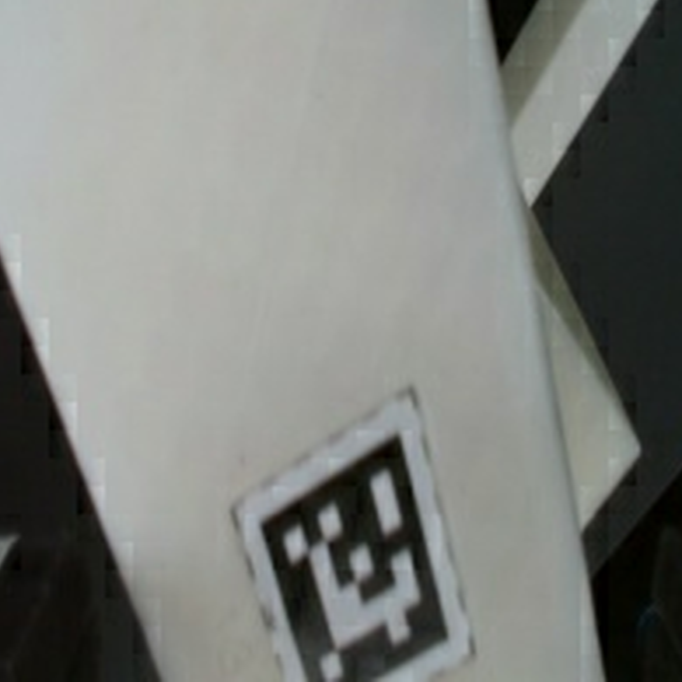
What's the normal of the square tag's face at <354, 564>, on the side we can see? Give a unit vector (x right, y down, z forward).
[0.02, 0.39, -0.92]
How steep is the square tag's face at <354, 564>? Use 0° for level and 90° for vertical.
9 degrees
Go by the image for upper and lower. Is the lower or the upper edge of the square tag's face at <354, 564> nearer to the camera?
The upper edge
